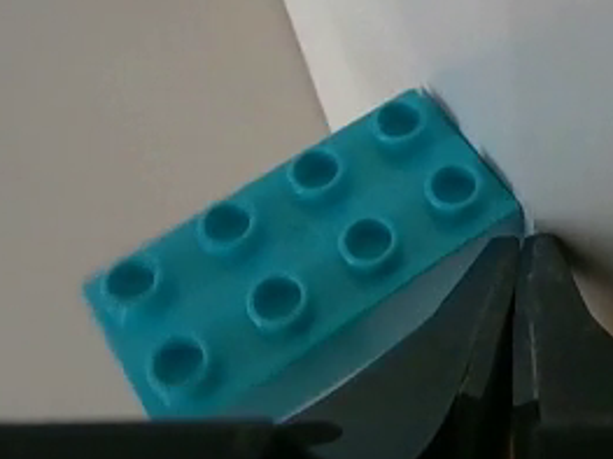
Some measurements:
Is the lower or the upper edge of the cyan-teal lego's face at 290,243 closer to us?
The lower edge
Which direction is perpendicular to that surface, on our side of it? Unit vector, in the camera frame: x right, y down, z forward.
x=-0.18, y=-0.40, z=-0.90
